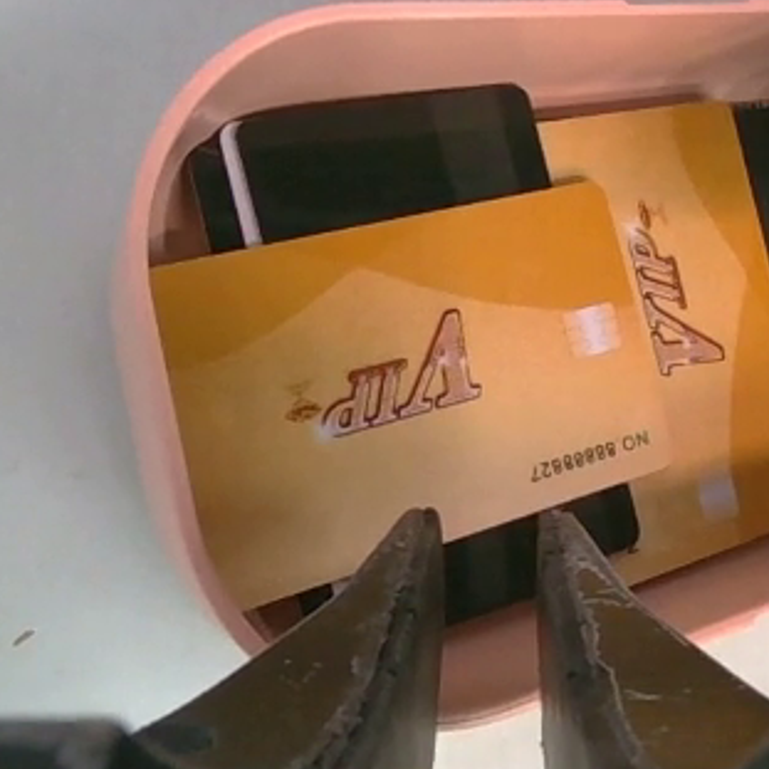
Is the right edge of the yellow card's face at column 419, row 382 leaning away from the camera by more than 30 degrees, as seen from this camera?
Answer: No
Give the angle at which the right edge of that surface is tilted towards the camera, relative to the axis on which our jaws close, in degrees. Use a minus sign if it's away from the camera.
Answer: -25
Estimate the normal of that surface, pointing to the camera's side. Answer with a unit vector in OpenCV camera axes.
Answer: [0.32, -0.10, -0.94]
